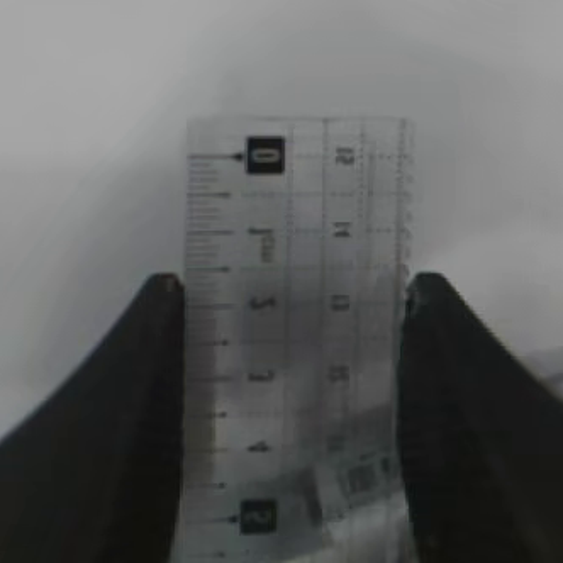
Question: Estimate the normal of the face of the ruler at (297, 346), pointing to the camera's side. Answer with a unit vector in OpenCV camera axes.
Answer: (0.19, 0.31, -0.93)

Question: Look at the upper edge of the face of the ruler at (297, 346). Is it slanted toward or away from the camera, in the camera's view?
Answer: Toward.

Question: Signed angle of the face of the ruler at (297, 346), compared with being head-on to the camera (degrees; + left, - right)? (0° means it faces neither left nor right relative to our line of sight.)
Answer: -13

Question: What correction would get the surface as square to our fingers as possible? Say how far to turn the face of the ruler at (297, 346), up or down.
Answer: Turn it 17° down.

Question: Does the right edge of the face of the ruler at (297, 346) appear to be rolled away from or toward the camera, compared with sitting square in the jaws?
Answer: Away.

